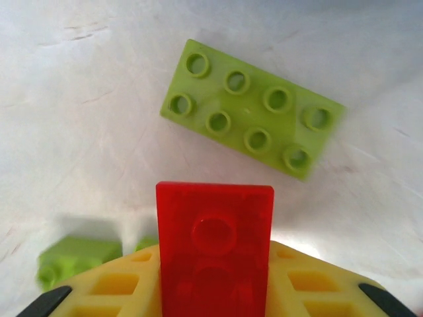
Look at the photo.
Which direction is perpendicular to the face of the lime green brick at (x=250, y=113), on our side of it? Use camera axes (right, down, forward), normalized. (-0.15, 0.18, -0.97)
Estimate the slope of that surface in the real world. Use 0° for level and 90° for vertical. 0 degrees
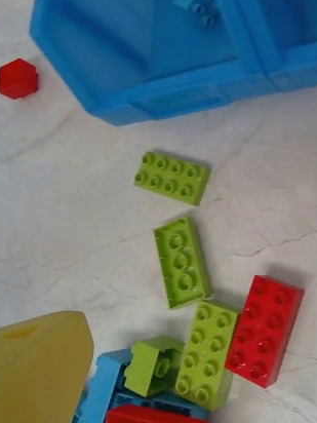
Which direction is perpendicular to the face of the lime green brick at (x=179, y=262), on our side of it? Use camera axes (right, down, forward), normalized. (-0.57, -0.17, -0.81)
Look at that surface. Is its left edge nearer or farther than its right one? farther
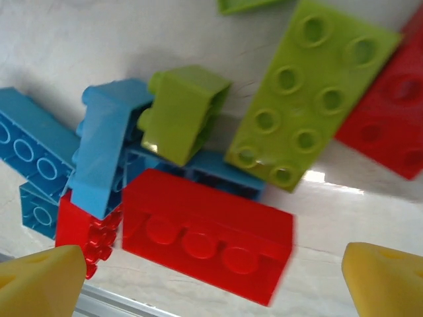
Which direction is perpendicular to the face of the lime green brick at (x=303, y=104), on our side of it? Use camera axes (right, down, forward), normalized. (-0.30, 0.37, -0.88)
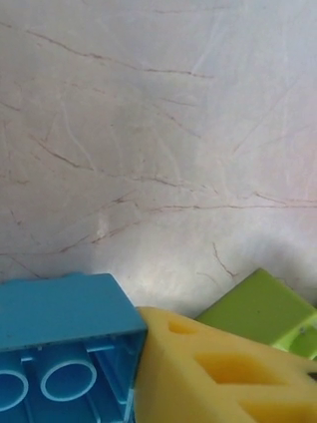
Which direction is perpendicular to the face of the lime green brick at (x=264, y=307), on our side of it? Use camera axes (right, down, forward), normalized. (-0.44, -0.56, -0.71)
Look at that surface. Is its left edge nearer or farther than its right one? farther
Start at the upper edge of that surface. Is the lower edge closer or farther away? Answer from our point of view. closer
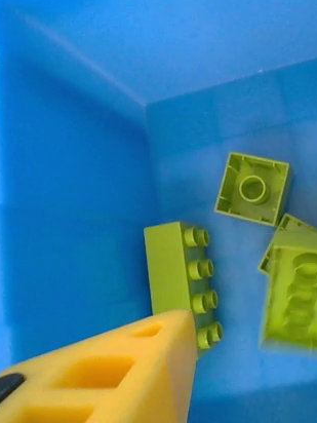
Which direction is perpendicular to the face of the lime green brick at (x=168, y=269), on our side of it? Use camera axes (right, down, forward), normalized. (-0.38, -0.11, -0.92)
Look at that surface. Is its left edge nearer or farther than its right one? farther
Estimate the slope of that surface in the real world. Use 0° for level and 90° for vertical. 2 degrees
